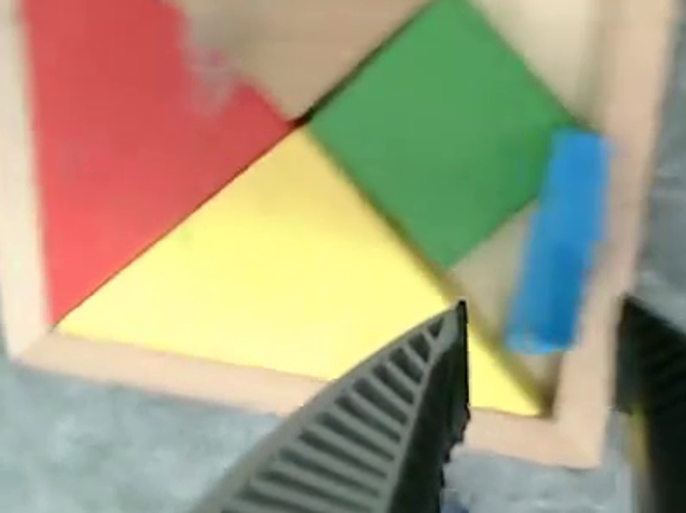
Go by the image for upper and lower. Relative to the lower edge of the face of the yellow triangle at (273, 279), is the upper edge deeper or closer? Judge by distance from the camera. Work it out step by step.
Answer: Normal (right, down, forward): x=-0.41, y=0.43, z=-0.80
Result: Closer
